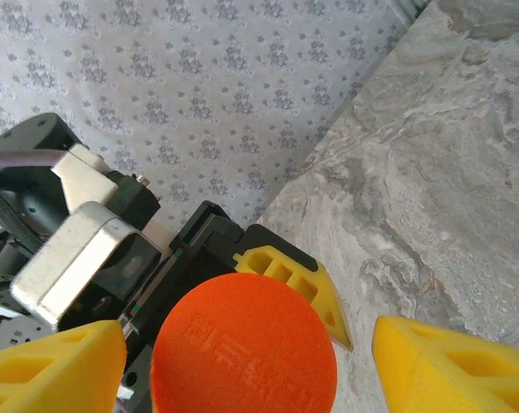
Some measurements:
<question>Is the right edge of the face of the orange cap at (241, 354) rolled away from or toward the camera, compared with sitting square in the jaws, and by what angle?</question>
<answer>1 degree toward.</answer>
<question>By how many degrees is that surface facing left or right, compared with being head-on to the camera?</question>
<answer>2 degrees left.</answer>
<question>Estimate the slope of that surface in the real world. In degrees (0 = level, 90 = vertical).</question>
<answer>51 degrees.</answer>
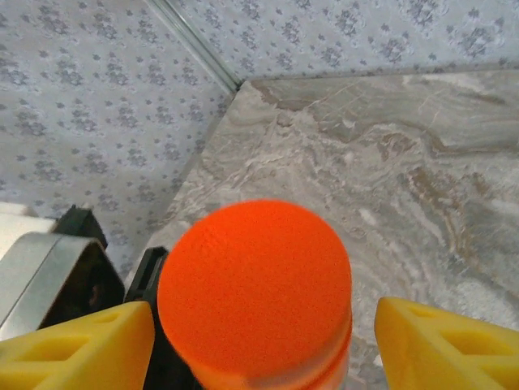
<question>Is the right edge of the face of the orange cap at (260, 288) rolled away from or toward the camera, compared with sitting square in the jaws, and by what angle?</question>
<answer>3 degrees toward.</answer>
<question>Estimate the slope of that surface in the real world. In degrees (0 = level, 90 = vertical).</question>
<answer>30 degrees.</answer>
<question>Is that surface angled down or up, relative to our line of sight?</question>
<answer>Up.</answer>
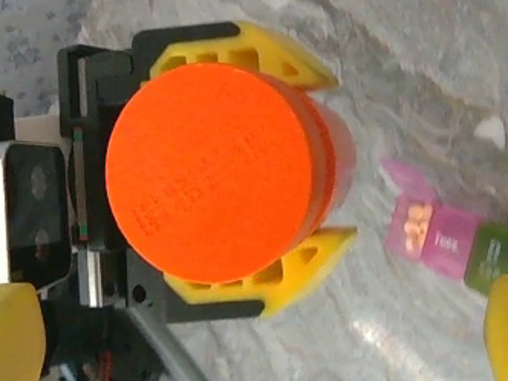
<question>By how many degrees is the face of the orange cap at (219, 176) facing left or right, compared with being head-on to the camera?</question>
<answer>15 degrees left.</answer>
